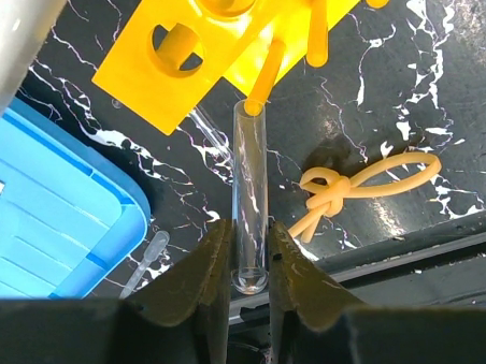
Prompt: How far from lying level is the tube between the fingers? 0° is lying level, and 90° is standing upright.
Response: 71 degrees.

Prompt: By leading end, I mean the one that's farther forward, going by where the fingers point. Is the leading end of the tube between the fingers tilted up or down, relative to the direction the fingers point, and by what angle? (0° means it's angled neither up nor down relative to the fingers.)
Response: 5 degrees up.

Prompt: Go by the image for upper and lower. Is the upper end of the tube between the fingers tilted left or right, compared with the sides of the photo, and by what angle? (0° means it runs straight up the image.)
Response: 0 degrees.

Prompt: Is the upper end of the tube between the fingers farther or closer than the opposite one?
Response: Farther.

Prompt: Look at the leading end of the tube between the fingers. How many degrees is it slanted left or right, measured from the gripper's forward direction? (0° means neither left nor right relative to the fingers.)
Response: 1 degree left.

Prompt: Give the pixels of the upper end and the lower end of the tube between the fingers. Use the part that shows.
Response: <250, 101> and <250, 294>

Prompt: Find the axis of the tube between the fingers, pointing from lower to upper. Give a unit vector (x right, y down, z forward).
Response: x=0.01, y=-0.83, z=0.56

